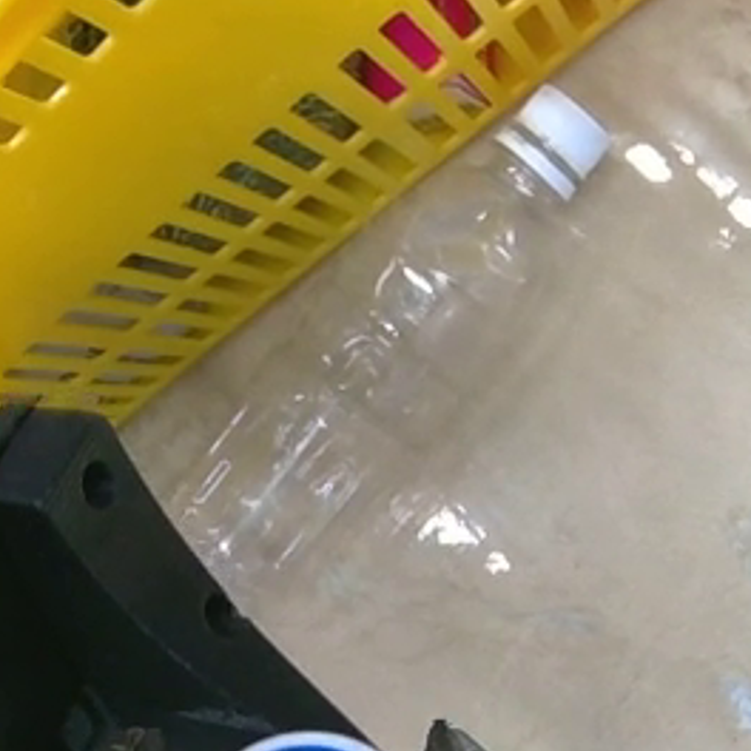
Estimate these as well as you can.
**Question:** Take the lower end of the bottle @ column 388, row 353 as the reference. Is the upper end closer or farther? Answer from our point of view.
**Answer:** closer

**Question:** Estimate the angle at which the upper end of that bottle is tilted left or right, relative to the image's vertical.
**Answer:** right by 39 degrees

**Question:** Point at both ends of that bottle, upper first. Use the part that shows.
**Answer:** column 582, row 111 and column 213, row 572

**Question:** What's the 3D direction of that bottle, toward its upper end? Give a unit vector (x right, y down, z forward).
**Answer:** [0.61, -0.75, -0.25]

